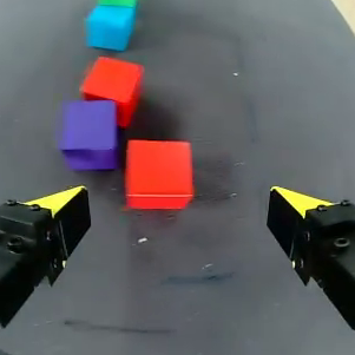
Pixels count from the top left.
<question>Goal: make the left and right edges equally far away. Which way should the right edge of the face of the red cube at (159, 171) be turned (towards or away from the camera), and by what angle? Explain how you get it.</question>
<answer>Normal (right, down, forward): (0.13, -0.29, -0.95)
Result: turn it 4 deg towards the camera</answer>
